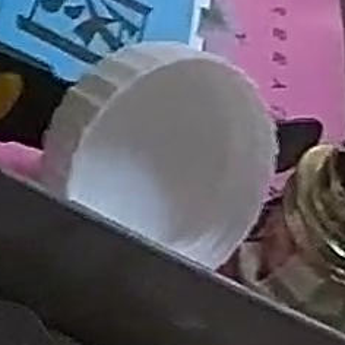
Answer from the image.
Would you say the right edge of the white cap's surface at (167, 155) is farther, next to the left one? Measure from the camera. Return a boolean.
True
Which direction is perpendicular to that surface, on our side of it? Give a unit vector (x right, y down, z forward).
[0.50, 0.30, -0.81]
